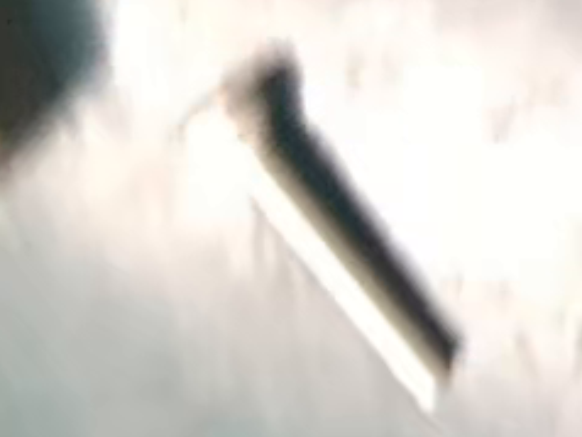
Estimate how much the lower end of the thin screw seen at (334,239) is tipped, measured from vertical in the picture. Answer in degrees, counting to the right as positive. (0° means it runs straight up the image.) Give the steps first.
Ends: lower (450,394); upper (220,86)
Result: 37
